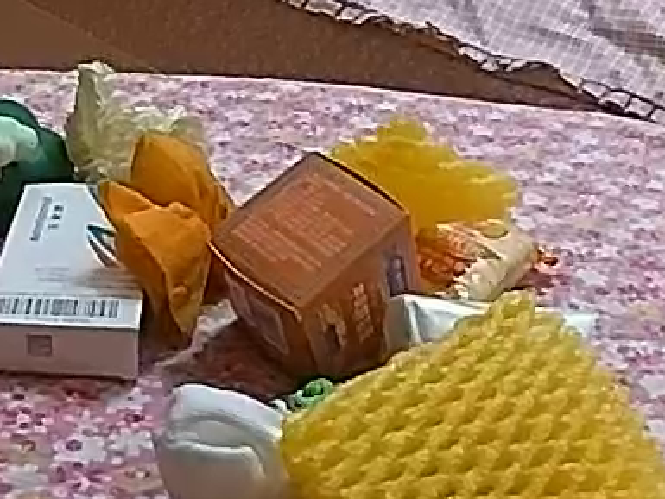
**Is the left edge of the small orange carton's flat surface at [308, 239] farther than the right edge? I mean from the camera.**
yes

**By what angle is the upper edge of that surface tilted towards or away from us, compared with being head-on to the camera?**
40° away

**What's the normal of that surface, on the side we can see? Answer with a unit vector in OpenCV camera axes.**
x=-0.18, y=-0.62, z=-0.76

